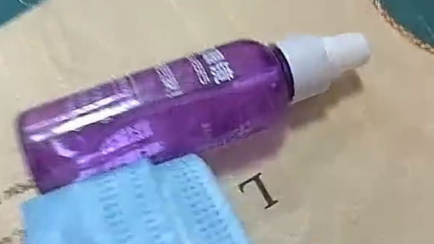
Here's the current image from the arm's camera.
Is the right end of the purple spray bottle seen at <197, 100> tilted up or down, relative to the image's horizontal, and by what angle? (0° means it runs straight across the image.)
18° up
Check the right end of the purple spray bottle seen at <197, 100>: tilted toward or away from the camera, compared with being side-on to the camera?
away
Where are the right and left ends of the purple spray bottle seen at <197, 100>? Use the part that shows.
<368, 44> and <24, 157>
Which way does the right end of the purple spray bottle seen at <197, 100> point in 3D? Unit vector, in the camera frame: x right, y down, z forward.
[0.90, -0.31, 0.30]
